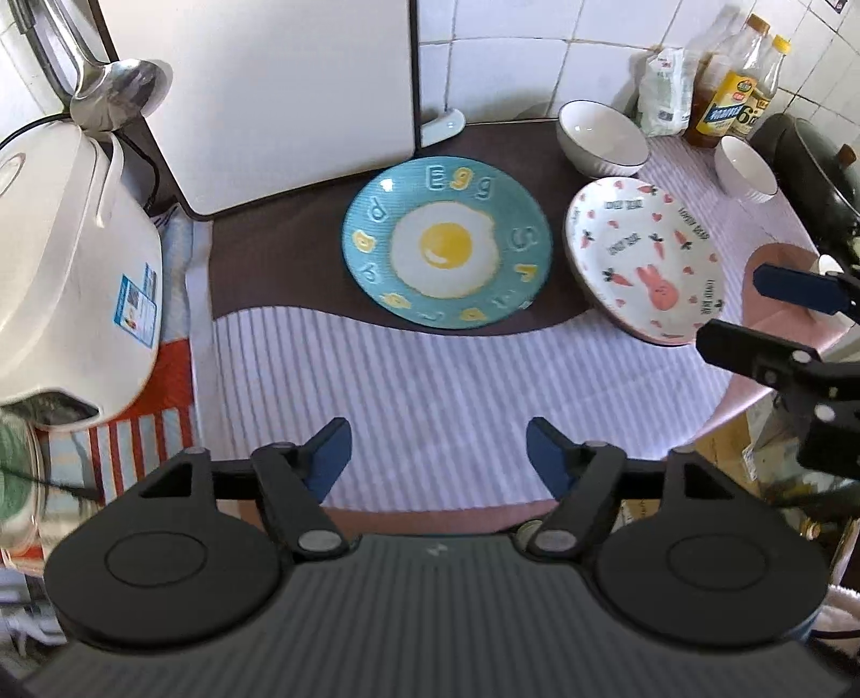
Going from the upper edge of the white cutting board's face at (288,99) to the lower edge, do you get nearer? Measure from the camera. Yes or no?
No.
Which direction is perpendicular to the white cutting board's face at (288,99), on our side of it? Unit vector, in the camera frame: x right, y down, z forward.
(0.31, 0.84, -0.44)
